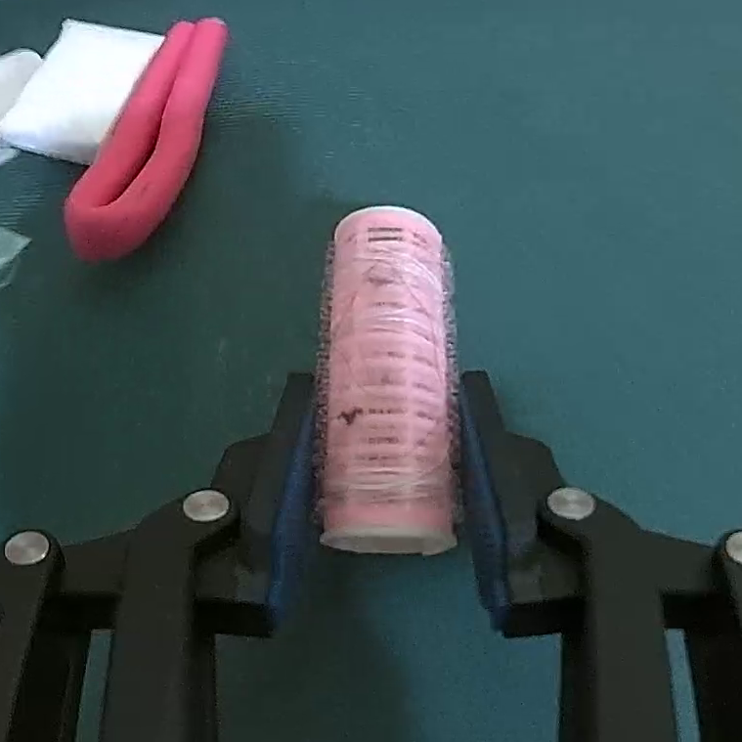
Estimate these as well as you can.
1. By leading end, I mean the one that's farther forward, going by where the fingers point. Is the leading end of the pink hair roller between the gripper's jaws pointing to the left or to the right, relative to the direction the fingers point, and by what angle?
Right by 1°
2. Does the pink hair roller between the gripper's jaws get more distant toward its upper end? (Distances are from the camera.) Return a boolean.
True
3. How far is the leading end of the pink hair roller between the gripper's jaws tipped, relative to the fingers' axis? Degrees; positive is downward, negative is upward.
-37
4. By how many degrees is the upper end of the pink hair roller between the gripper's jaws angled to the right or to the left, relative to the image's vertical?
0°
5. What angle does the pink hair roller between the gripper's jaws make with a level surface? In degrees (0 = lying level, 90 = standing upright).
0°
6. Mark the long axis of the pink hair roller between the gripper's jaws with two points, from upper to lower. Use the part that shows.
(391, 206) and (390, 556)
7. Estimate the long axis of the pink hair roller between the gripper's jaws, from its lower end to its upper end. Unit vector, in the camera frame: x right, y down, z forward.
x=0.02, y=-0.90, z=0.43
